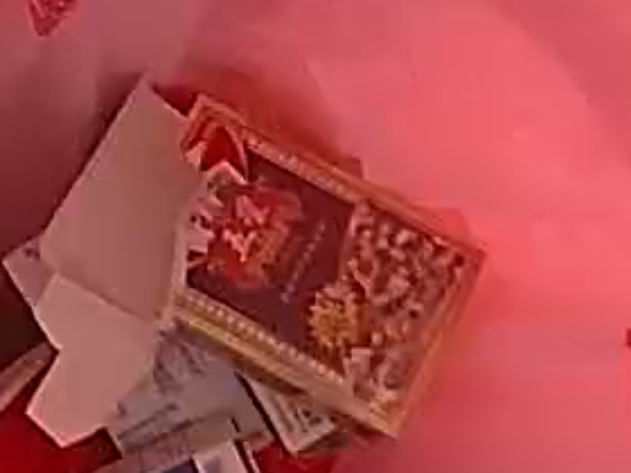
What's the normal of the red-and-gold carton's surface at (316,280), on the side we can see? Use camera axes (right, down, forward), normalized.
[0.19, -0.33, -0.92]
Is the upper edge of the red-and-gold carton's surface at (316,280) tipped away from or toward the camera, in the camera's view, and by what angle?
away by 18°
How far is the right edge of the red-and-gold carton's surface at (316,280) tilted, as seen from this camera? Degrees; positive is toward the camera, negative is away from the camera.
-12
